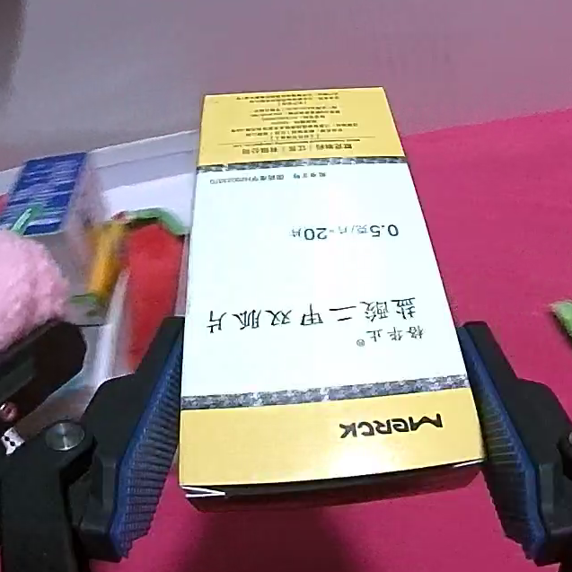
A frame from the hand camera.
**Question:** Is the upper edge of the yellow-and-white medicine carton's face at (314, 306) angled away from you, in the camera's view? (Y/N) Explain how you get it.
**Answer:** Normal (right, down, forward): [-0.07, -0.56, -0.83]
Result: Y

